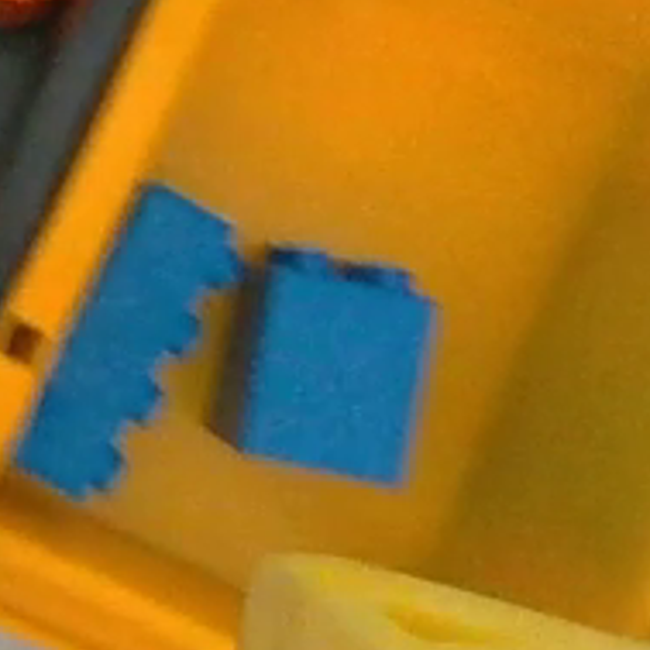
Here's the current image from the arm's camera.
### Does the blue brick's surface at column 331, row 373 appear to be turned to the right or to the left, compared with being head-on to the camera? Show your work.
Normal (right, down, forward): [0.27, 0.05, -0.96]
Result: right

